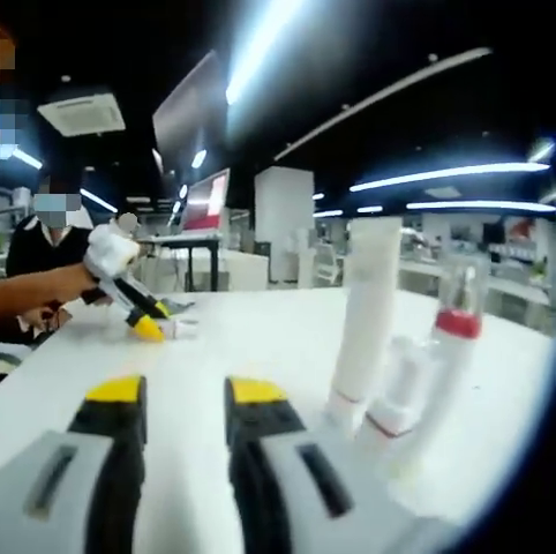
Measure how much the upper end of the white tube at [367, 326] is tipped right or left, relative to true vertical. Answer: 4 degrees left
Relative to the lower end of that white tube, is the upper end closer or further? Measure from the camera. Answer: closer
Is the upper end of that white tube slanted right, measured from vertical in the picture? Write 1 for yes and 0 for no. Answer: 1
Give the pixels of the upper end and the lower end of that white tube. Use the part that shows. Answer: [372, 217] and [337, 432]
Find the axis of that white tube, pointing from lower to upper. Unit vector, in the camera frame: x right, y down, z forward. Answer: (0.02, -0.99, -0.13)
